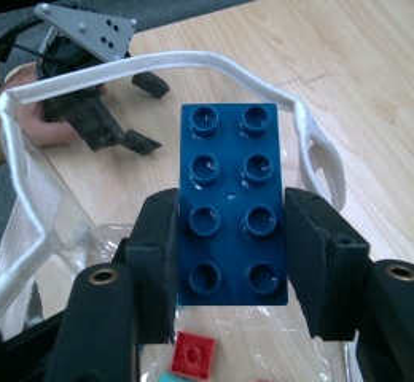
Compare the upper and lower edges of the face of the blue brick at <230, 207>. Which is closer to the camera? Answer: Lower
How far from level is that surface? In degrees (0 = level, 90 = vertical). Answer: 10°
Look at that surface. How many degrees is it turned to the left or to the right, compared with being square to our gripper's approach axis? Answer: Left by 4°
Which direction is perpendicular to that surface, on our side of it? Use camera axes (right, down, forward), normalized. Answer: (-0.05, -0.27, -0.96)
